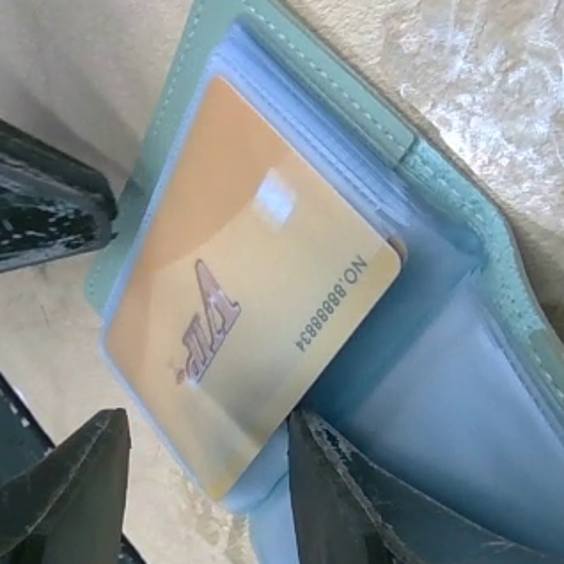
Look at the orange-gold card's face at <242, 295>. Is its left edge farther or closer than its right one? Farther
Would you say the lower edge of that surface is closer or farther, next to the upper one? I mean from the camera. Farther
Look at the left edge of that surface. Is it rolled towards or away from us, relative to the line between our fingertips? Away
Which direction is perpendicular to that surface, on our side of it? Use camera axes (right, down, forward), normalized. [-0.65, 0.18, -0.74]
